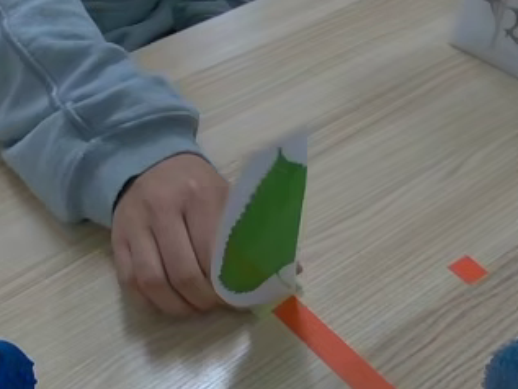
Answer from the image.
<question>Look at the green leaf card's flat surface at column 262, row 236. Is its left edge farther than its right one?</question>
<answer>No</answer>
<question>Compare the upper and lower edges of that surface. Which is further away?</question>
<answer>Lower</answer>
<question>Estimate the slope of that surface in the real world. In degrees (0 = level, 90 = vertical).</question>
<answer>88 degrees</answer>
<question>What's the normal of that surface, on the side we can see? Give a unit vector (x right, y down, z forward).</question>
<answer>x=0.60, y=0.49, z=-0.63</answer>
